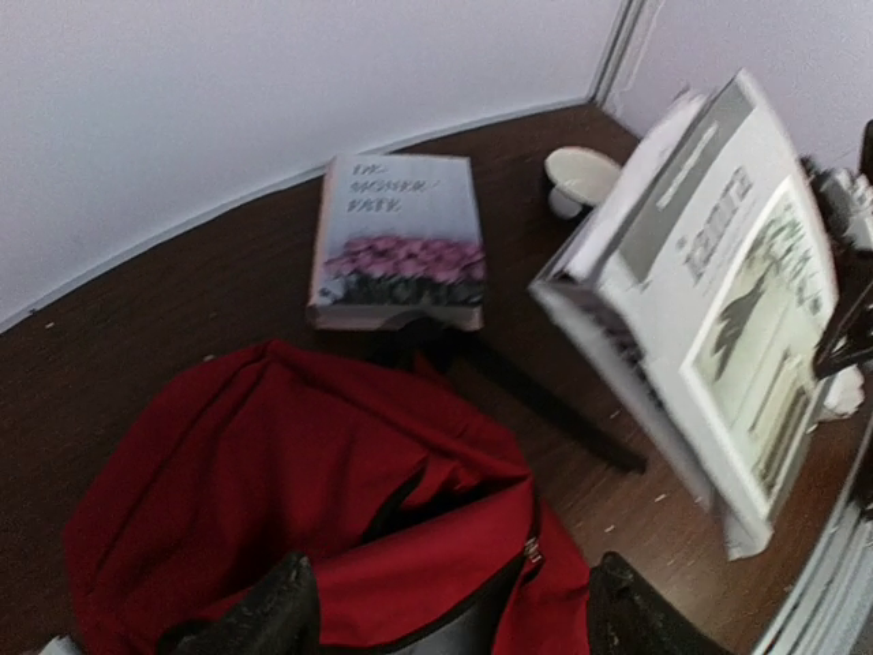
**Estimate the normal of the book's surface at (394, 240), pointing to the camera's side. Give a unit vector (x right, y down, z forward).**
(0.08, -0.54, -0.84)

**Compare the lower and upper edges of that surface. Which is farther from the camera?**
upper

